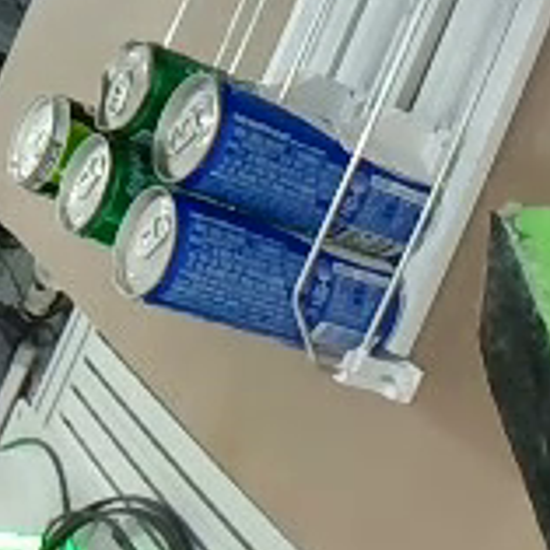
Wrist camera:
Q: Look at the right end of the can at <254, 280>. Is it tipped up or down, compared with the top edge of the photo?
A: down
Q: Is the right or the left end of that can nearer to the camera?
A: left
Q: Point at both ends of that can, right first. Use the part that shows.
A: <393, 321> and <117, 236>
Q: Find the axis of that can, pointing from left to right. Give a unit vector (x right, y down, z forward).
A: (0.82, 0.26, 0.51)
